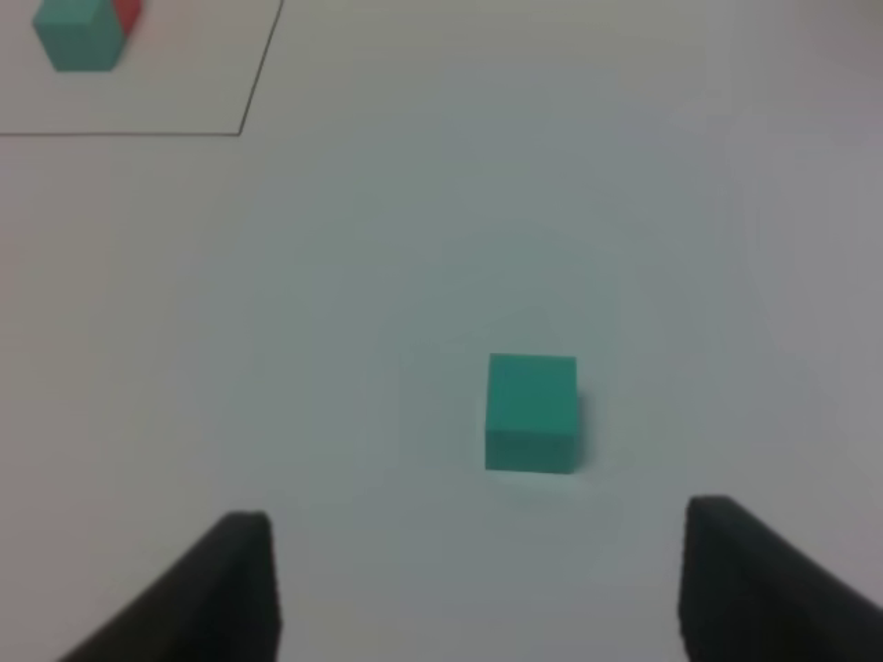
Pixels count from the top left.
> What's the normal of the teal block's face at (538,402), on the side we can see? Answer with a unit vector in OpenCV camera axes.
(-0.01, -0.61, -0.79)
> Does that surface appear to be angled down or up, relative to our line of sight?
up
